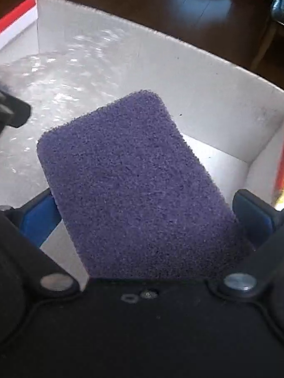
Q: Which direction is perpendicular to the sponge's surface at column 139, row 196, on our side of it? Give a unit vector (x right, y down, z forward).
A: x=0.02, y=-0.35, z=-0.94
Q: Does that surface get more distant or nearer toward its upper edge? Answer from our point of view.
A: More distant.
